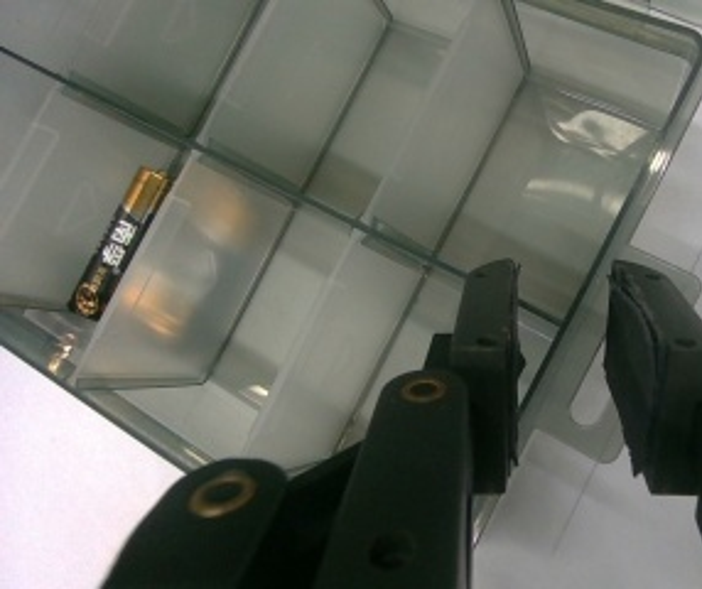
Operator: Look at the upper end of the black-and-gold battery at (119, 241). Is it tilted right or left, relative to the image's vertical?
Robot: right
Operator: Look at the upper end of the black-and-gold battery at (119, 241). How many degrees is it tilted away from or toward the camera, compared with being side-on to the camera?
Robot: 7 deg toward the camera
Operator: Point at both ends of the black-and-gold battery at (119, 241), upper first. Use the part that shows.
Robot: (156, 170) and (80, 316)
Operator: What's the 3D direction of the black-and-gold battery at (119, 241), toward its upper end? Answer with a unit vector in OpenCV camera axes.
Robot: [0.42, -0.91, -0.06]
